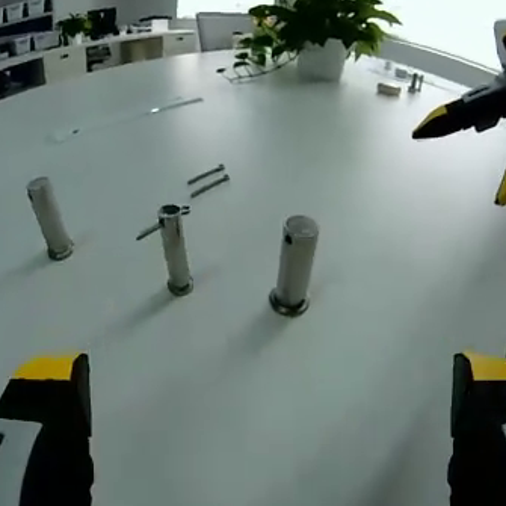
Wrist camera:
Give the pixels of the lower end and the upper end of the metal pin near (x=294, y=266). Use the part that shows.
(x=287, y=315) and (x=301, y=215)
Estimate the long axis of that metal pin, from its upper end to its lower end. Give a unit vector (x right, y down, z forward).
x=-0.02, y=0.75, z=0.66
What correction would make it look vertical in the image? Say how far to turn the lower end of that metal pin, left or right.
turn it 8 deg right
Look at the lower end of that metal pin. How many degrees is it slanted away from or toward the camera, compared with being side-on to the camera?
44 deg away from the camera
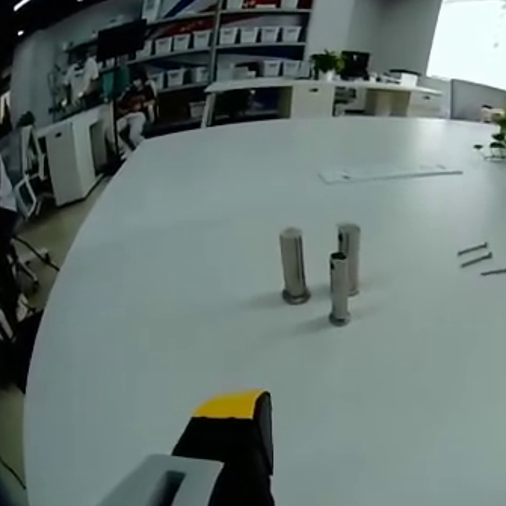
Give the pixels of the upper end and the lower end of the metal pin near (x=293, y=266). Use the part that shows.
(x=290, y=228) and (x=297, y=304)
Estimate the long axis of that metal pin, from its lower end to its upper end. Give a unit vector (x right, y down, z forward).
x=-0.14, y=-0.85, z=-0.51
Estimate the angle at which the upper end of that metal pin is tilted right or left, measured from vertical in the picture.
5 deg left
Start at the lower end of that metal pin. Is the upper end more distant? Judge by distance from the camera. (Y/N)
N
